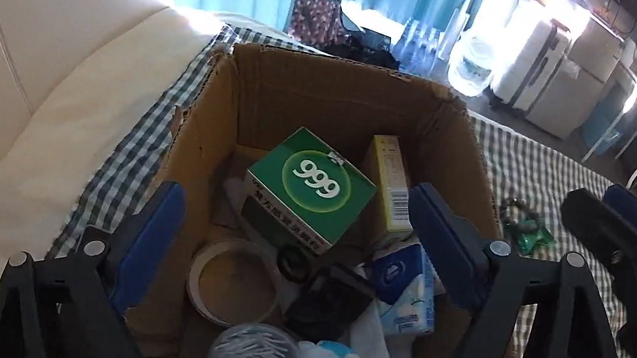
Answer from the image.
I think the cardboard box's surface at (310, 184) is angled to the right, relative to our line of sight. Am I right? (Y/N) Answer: Y
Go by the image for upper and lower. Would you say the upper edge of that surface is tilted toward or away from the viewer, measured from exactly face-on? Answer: away
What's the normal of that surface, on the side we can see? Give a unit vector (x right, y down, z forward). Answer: (0.29, -0.48, -0.83)
